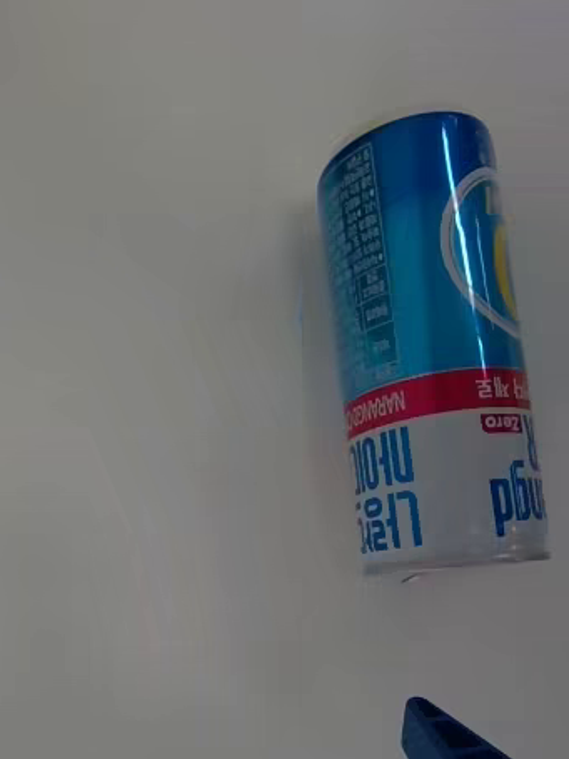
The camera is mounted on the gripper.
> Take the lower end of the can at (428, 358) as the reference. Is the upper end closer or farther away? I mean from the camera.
Farther away
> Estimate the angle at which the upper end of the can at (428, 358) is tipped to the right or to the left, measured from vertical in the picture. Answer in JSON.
{"direction": "left", "degrees": 6}
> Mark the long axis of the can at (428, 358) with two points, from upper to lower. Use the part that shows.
(402, 119) and (451, 570)
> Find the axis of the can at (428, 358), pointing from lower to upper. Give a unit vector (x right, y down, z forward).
x=-0.11, y=-0.95, z=0.28
